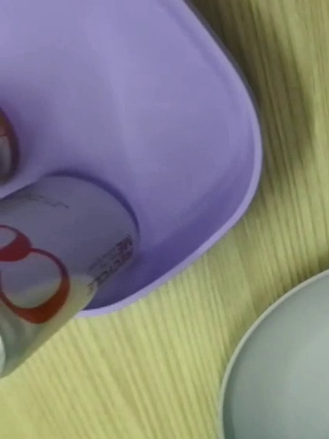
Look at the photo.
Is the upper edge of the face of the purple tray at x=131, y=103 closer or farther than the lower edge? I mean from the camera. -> closer
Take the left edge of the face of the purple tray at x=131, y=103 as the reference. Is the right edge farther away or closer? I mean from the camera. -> closer
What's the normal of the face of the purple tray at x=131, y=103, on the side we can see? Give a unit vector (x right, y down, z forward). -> [-0.43, 0.36, -0.83]
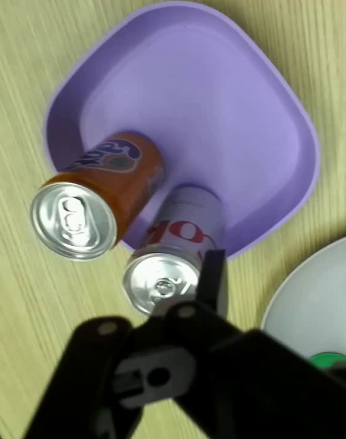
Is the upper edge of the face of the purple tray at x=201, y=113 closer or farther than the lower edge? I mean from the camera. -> closer
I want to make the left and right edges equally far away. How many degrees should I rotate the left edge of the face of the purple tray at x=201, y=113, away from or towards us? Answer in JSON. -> {"turn": "towards", "degrees": 12}
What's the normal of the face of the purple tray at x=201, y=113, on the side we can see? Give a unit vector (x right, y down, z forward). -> [-0.25, 0.45, -0.86]
